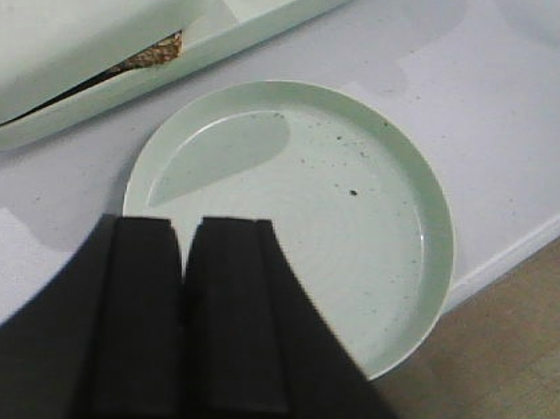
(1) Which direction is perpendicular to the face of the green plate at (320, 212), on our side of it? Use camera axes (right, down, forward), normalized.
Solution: (0.13, -0.38, -0.92)
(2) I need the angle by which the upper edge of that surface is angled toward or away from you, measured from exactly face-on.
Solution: Away by 23°.
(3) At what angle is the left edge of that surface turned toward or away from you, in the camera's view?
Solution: Toward by 11°.
